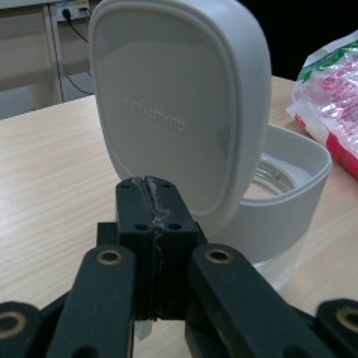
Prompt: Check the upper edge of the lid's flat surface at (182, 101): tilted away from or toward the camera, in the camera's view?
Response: Toward.

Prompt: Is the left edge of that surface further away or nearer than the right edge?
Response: Further away.

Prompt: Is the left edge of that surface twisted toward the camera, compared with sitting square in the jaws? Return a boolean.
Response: False

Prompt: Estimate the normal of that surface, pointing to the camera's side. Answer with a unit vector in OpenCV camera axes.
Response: (-0.71, 0.42, -0.57)

